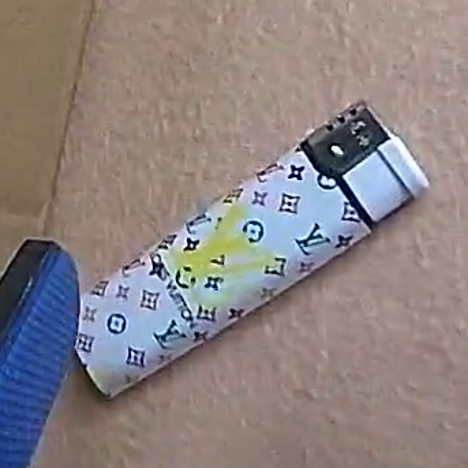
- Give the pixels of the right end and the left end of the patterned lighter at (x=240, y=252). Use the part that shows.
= (x=398, y=136) and (x=80, y=363)
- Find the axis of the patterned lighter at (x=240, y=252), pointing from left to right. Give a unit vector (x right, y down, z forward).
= (0.79, -0.58, -0.22)
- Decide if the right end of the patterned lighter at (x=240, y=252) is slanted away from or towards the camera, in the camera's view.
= towards
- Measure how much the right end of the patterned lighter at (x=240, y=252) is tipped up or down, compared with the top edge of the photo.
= 36 degrees up
